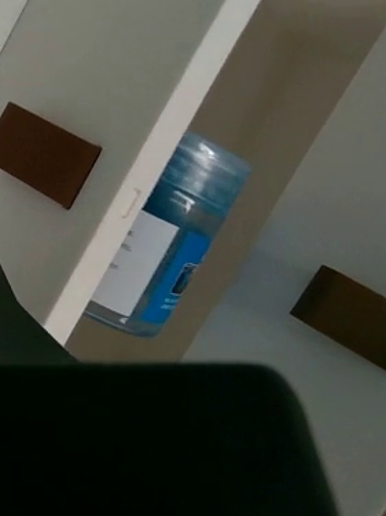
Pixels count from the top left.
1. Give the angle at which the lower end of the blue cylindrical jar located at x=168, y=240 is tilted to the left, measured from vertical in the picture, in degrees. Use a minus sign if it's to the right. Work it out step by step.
Ends: lower x=117, y=332; upper x=221, y=146
Result: 29
